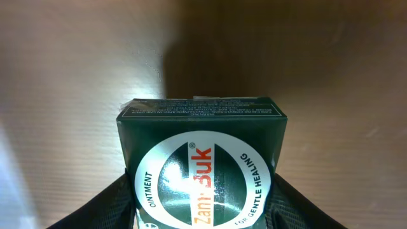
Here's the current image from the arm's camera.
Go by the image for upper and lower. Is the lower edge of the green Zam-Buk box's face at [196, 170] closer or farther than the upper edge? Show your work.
Normal (right, down, forward): [0.01, 0.32, -0.95]
Result: farther
